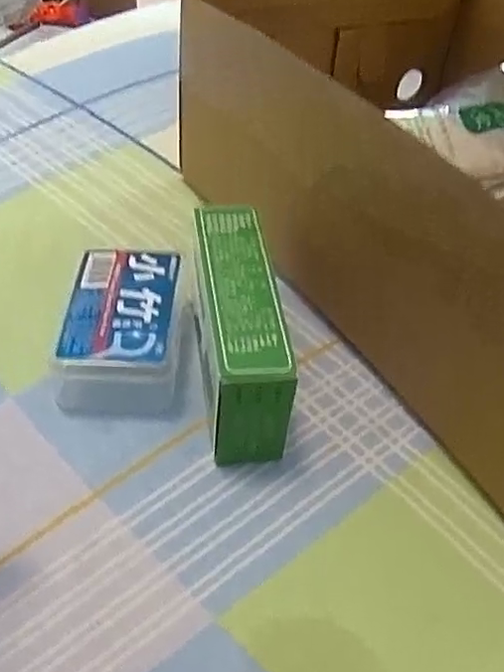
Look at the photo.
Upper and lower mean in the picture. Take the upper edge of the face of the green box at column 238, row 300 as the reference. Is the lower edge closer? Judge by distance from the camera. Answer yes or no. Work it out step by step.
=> Normal (right, down, forward): (0.07, -0.71, -0.70)
Result: Yes.
